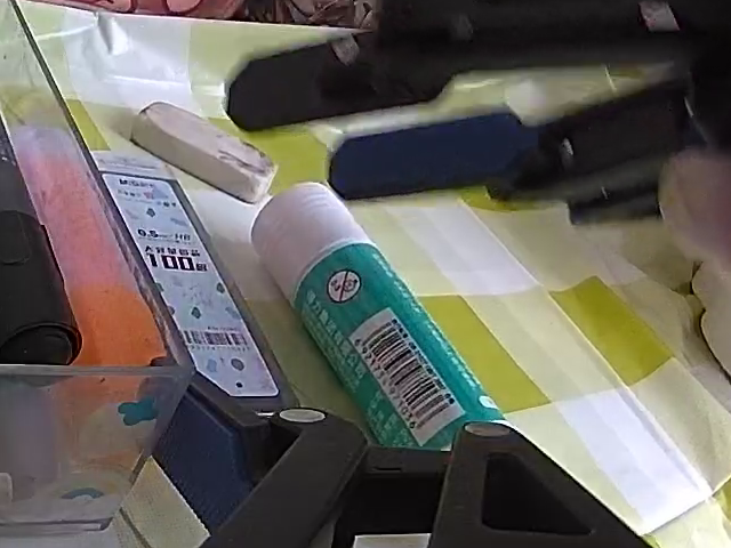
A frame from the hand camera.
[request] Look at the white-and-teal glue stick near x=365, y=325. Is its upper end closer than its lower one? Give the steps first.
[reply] Ends: upper x=274, y=194; lower x=450, y=459
Axis, lower to upper (right, down, forward): [-0.51, -0.67, 0.54]
Result: no
